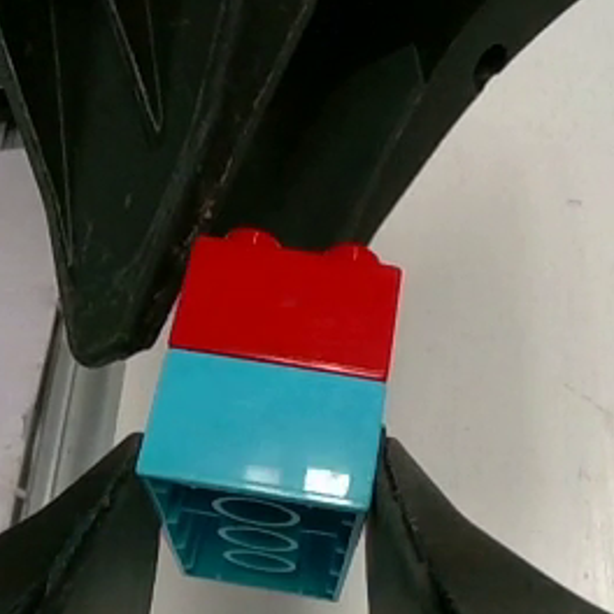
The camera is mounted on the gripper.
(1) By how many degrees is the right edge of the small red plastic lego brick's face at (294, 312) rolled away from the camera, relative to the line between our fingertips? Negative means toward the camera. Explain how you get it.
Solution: Normal (right, down, forward): (0.06, -0.46, -0.88)
Line between the fingertips: (1.00, 0.01, 0.00)
Result: 3
